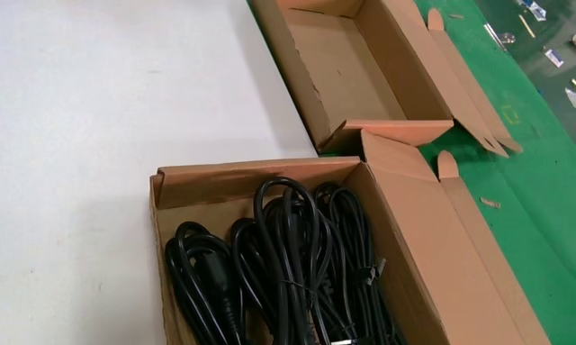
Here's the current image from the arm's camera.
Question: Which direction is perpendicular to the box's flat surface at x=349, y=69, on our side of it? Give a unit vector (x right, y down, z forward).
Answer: [0.40, -0.52, -0.75]

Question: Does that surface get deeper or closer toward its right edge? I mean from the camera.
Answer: deeper

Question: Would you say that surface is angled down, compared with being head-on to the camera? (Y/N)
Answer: N

